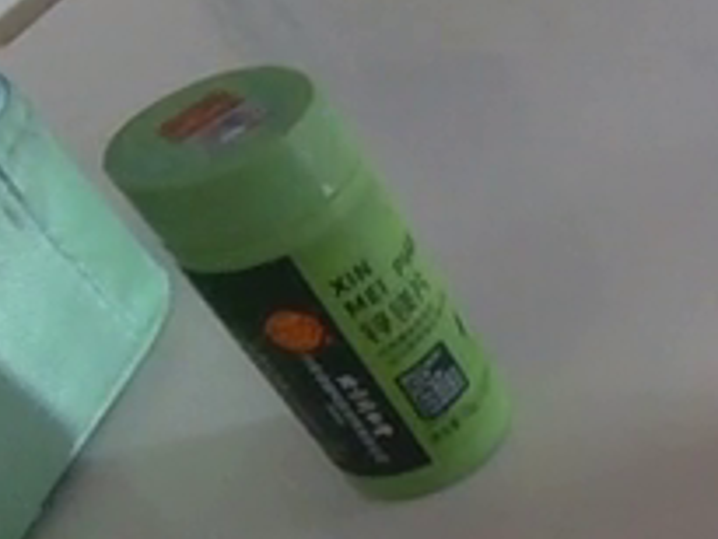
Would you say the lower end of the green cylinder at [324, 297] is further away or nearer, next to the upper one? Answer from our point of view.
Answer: Further away
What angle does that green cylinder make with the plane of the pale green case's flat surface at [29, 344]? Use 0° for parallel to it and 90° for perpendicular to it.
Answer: 0 degrees
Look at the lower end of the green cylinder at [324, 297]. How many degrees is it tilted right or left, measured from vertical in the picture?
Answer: Right by 33 degrees
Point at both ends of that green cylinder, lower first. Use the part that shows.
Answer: [447, 488] and [187, 85]
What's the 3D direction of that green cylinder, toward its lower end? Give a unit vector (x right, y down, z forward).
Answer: x=0.41, y=0.78, z=0.46
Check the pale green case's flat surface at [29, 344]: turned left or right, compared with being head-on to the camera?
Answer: Right
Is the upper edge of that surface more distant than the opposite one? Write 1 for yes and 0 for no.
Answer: 1
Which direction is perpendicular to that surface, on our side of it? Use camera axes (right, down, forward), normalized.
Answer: x=0.85, y=-0.15, z=-0.51
